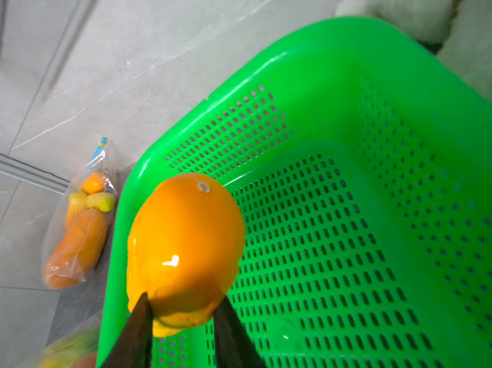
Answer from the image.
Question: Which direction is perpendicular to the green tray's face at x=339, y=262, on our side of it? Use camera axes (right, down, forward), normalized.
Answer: [-0.47, -0.37, -0.80]

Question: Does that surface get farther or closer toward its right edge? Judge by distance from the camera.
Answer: Closer

